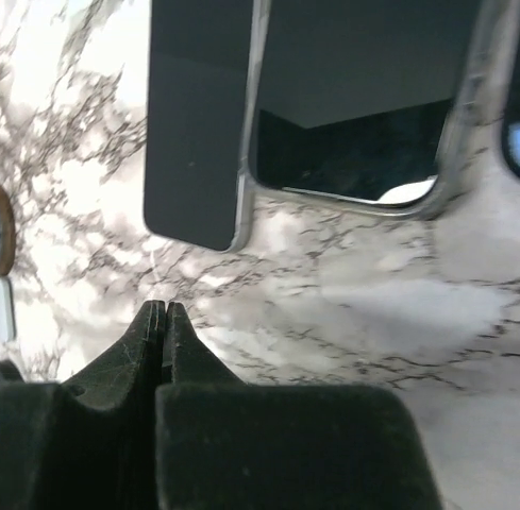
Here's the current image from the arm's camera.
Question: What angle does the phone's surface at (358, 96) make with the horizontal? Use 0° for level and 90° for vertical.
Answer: 1°

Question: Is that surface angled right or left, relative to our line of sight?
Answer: left

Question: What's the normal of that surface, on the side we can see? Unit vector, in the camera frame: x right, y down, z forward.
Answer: [-0.61, 0.06, -0.79]

